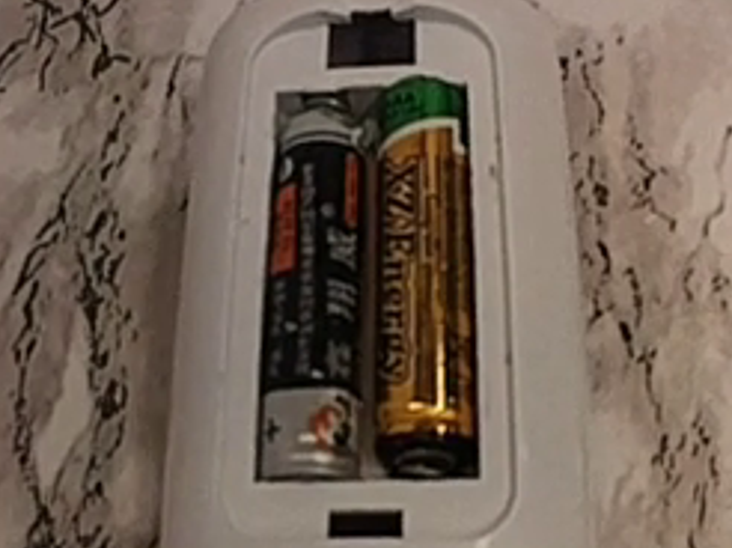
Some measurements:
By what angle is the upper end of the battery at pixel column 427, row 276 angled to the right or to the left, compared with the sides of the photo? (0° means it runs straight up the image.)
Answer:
0°
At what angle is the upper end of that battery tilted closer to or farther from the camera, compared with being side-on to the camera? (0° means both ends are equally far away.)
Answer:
Farther by 27°
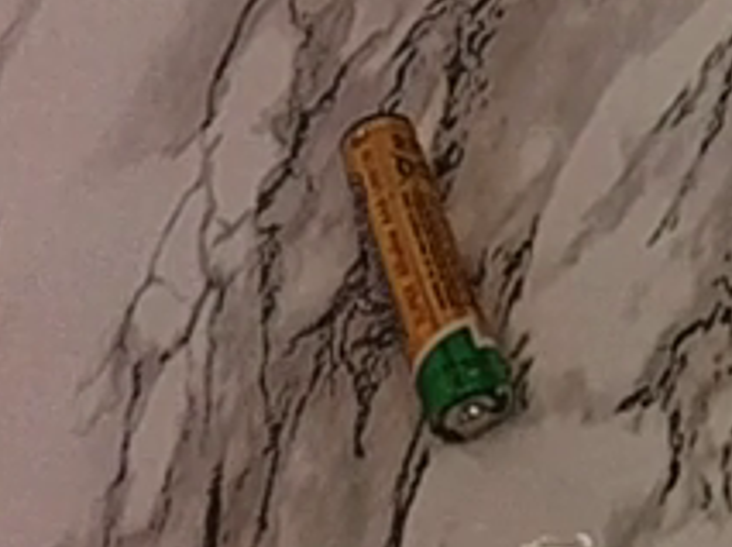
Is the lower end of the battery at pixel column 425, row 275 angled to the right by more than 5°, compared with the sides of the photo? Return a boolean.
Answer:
True
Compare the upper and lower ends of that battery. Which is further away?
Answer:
Upper
